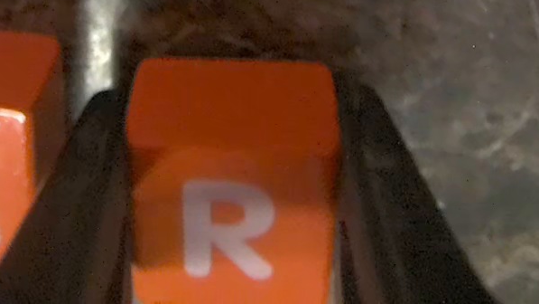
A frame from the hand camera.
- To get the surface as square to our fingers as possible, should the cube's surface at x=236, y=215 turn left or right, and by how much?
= turn it 1° right
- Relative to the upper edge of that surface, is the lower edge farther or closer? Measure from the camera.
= farther
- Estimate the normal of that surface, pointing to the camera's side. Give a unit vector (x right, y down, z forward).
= x=0.03, y=0.68, z=-0.73
